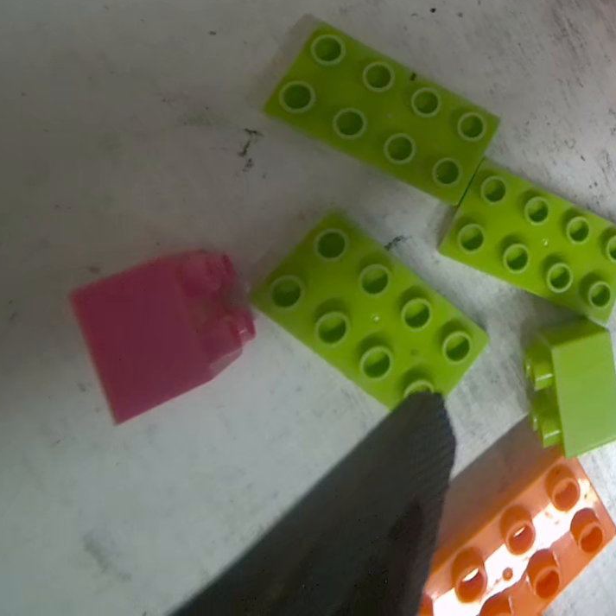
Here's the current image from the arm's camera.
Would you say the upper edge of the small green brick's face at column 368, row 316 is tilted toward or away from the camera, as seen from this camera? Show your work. Normal (right, down, forward): (-0.13, 0.12, -0.98)
Result: Toward the camera
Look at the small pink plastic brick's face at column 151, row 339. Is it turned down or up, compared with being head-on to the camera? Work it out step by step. Normal (right, down, forward): (-0.13, 0.14, -0.98)
Result: Down
